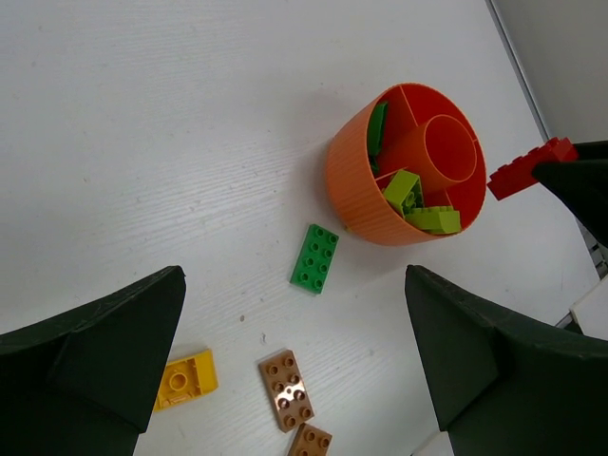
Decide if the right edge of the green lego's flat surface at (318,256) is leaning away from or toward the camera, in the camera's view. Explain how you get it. Normal (right, down, forward): (0.42, -0.21, -0.89)
Result: Away from the camera.
